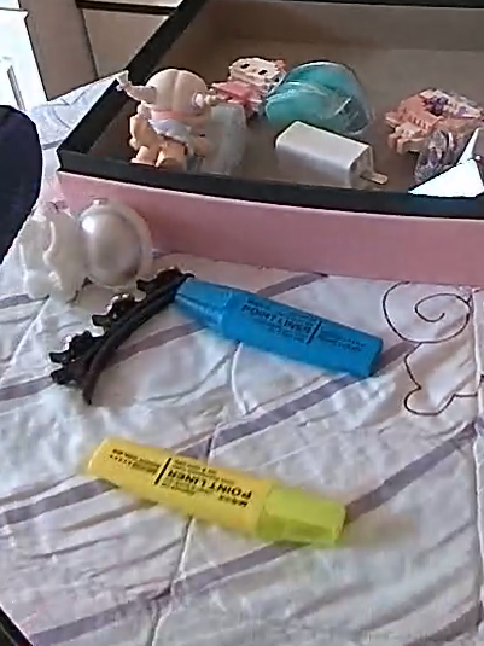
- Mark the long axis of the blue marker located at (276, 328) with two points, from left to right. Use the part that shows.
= (177, 292) and (377, 359)
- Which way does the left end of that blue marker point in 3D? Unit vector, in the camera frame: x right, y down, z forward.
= [-0.88, -0.32, 0.36]
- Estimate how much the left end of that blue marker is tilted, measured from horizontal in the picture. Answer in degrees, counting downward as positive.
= -19
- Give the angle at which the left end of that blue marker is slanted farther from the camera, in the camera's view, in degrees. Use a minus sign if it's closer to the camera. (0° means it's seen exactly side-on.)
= 19
